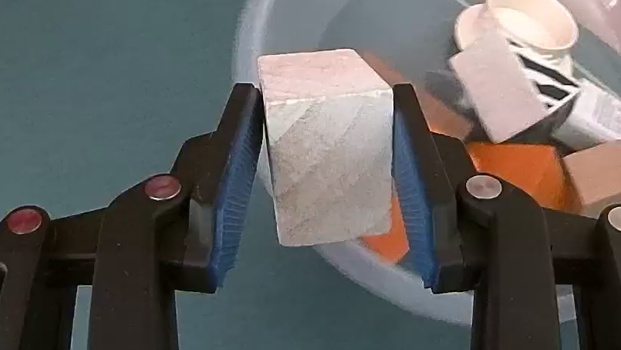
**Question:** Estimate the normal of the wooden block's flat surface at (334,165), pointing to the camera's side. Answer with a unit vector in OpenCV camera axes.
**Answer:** x=0.09, y=0.46, z=-0.88

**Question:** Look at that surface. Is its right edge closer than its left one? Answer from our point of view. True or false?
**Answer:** false

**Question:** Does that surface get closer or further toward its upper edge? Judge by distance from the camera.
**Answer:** closer

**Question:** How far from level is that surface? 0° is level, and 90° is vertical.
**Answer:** 50°

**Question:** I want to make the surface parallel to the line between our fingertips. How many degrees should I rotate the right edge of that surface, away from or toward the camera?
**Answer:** turn it 6° toward the camera

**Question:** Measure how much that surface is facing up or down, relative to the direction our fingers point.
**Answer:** 12° up

